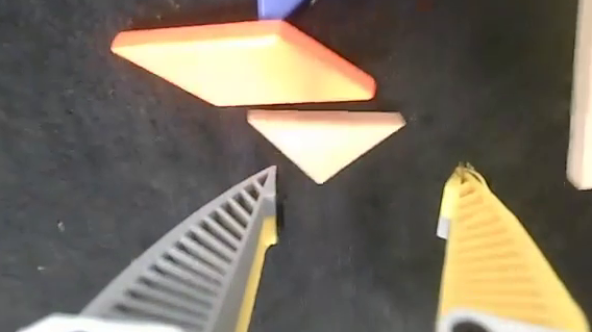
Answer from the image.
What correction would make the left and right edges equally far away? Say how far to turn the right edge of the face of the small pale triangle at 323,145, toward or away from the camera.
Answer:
turn it 3° toward the camera
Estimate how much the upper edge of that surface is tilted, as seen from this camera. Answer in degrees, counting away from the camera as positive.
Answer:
-37
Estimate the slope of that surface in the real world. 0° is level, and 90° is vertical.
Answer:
6°
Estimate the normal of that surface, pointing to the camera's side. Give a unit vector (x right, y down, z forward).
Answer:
x=-0.01, y=0.63, z=-0.77
